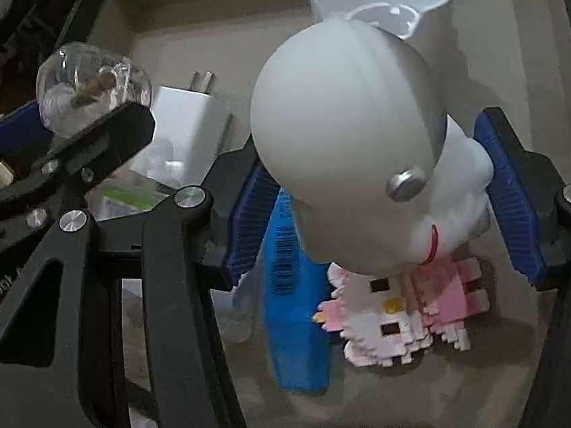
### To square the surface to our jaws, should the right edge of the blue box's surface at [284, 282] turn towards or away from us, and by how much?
turn it away from us by 17 deg

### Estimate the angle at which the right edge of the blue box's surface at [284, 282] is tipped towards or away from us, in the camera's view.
towards us by 29 deg

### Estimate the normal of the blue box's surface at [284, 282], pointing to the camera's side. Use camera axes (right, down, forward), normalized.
[-0.47, -0.22, -0.85]

